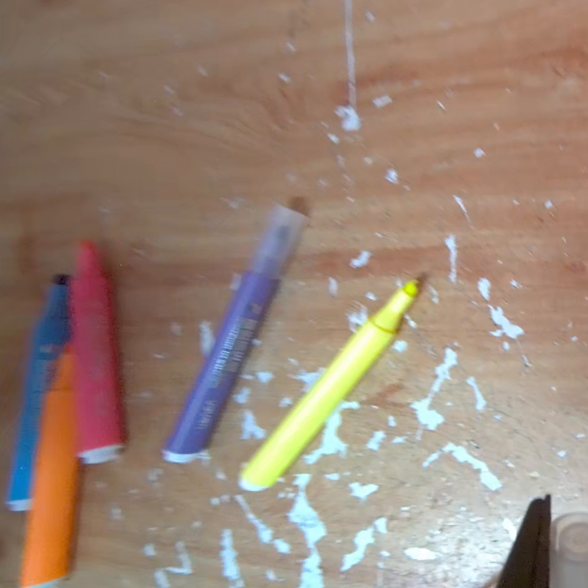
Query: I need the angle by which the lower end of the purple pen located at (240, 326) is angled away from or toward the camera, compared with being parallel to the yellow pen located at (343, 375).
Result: Toward the camera by 14 degrees.
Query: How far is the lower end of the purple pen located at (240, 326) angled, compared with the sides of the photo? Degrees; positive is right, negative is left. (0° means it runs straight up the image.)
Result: -25
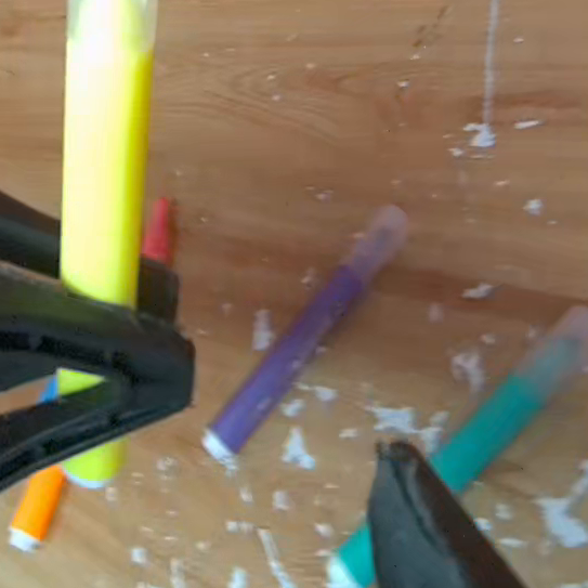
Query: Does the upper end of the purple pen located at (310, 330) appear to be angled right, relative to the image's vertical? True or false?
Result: True.
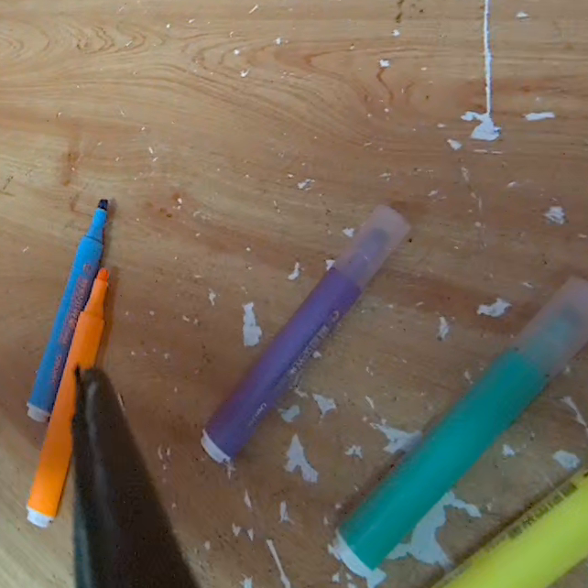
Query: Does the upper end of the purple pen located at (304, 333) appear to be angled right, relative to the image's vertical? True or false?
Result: True.
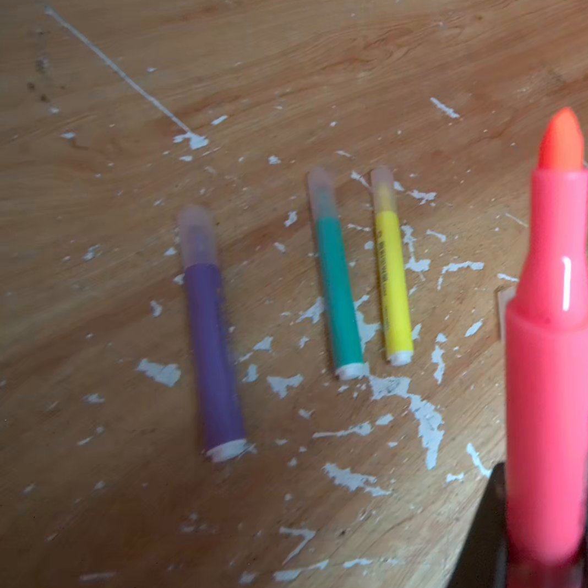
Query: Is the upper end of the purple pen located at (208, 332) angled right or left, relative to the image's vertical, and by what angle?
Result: Left by 8 degrees.
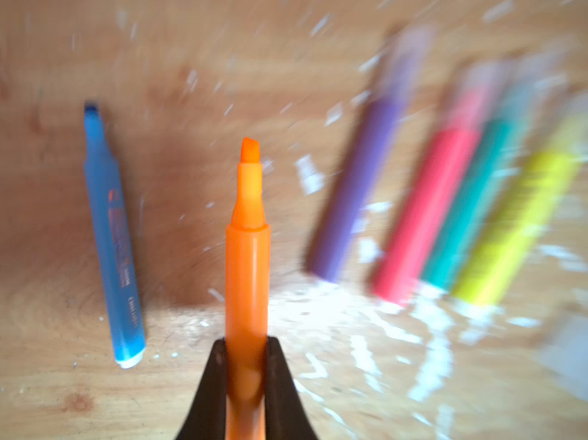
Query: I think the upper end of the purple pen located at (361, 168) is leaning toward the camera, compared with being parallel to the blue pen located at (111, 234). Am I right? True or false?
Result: False.
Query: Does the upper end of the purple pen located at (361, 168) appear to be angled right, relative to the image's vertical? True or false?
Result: True.
